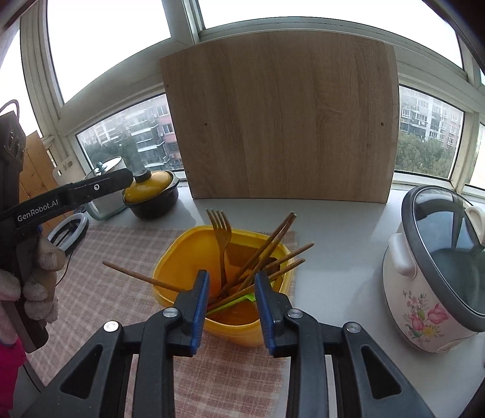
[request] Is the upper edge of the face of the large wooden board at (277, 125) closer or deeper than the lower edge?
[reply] closer
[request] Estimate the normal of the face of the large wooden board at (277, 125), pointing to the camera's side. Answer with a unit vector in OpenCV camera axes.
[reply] [-0.21, 0.54, -0.81]
